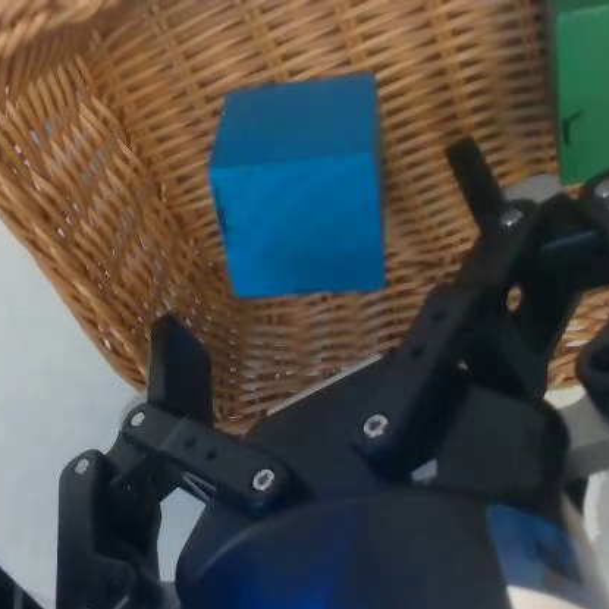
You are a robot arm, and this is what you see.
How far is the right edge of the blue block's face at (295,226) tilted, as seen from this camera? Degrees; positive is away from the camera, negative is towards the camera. -6
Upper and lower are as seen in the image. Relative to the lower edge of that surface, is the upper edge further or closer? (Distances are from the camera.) Closer.
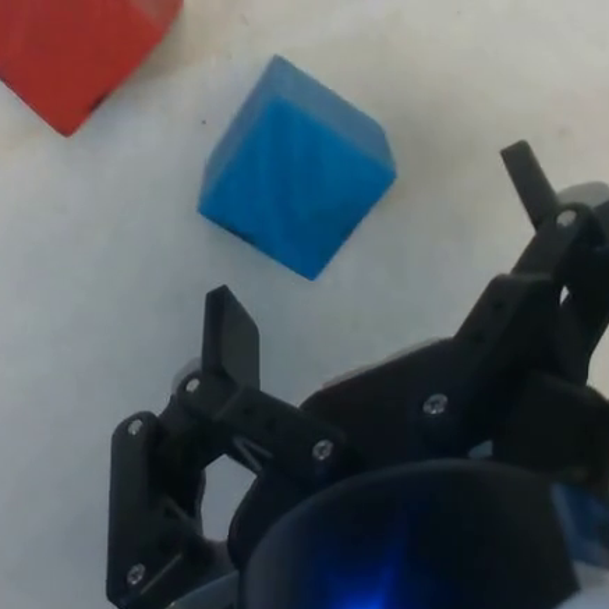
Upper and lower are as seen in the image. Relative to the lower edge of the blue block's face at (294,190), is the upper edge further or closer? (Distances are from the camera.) Closer.
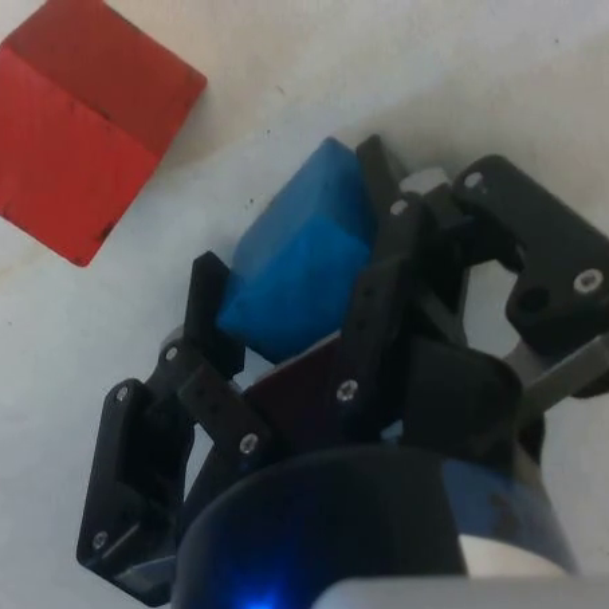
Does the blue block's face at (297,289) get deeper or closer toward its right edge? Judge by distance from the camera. Closer.
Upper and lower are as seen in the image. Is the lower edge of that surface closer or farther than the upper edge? Farther.
